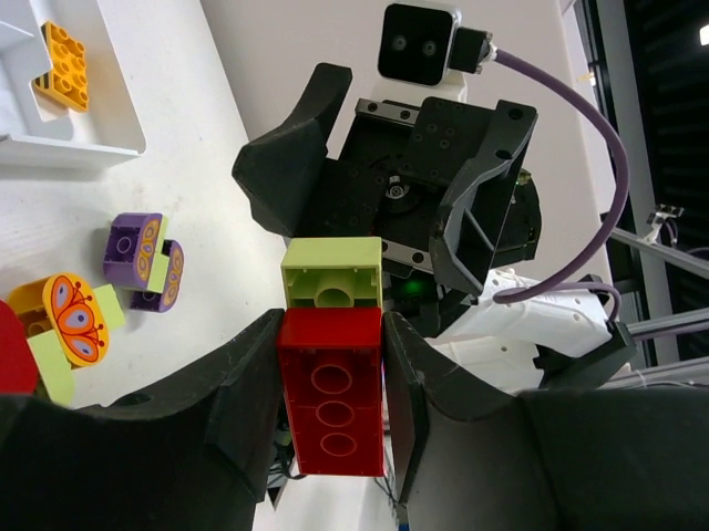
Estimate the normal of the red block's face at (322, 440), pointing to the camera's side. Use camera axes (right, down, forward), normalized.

(-0.04, 0.46, -0.89)

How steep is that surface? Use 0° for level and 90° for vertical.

89 degrees

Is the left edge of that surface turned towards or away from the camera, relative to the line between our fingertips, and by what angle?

away by 2 degrees

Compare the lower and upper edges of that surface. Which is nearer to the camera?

upper

